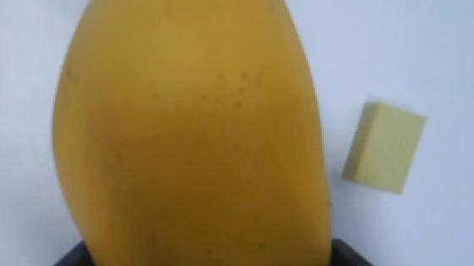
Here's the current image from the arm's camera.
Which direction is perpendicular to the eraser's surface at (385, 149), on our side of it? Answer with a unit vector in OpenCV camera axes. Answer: x=0.19, y=0.06, z=-0.98
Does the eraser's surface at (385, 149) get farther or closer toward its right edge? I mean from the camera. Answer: Farther
